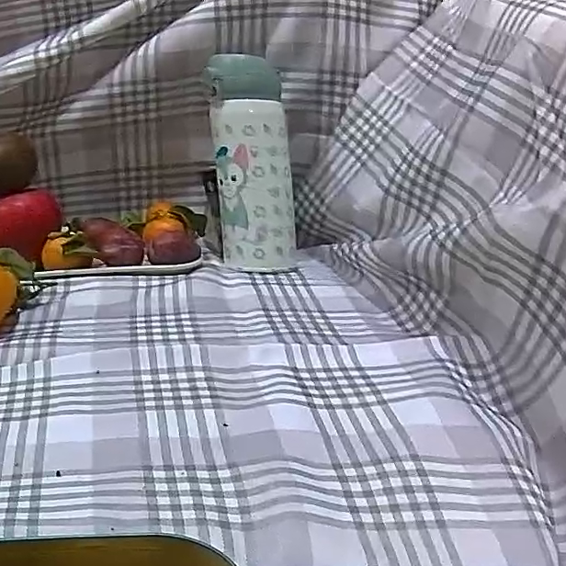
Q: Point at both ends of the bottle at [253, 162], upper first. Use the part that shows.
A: [238, 54] and [262, 272]
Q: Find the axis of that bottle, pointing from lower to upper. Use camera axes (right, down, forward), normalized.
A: (0.00, -0.99, -0.15)
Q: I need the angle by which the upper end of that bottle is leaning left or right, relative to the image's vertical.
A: left by 6 degrees
